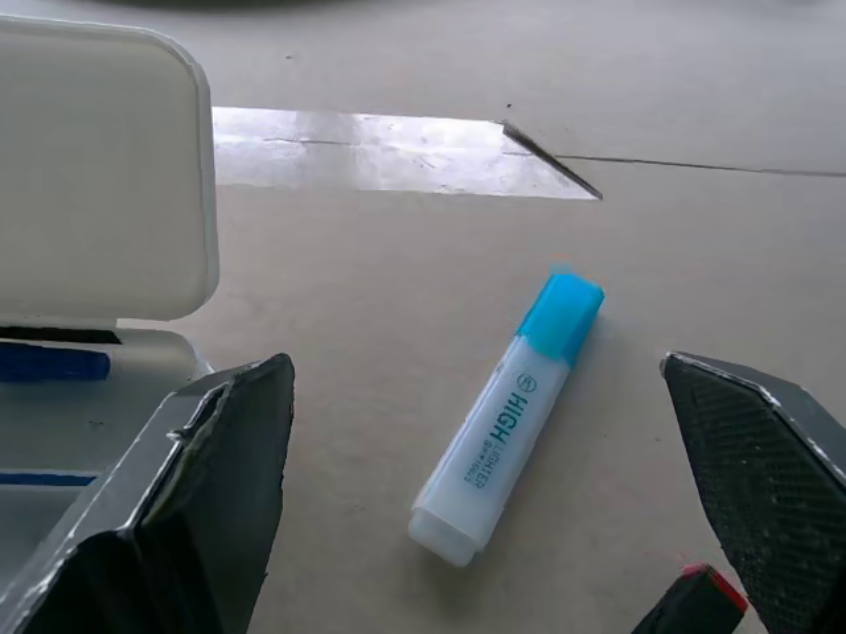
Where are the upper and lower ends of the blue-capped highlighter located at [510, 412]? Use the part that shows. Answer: [583, 278] and [434, 552]
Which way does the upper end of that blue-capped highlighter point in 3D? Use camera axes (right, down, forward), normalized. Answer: x=0.51, y=-0.69, z=0.52
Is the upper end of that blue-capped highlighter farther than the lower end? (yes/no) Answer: Yes.
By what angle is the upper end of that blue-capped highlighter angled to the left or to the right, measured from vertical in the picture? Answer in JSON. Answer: {"direction": "right", "degrees": 29}
